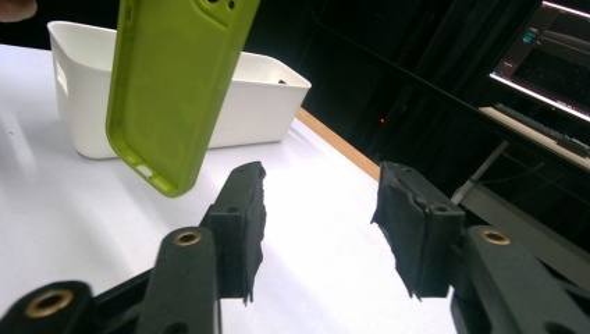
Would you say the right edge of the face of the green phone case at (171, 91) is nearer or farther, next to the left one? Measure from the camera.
Nearer.
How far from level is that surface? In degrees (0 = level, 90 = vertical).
88°.
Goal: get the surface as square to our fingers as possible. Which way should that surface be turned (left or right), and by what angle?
Turn it 30° right.
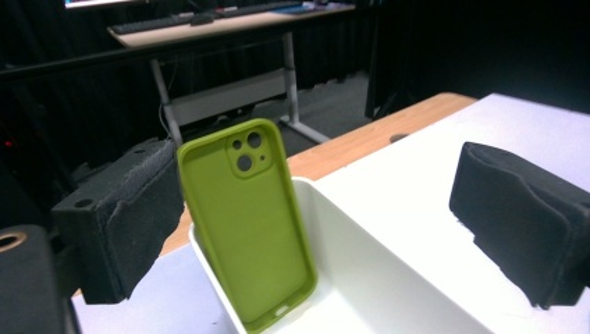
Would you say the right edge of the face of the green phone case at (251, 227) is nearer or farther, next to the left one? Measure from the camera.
Farther.
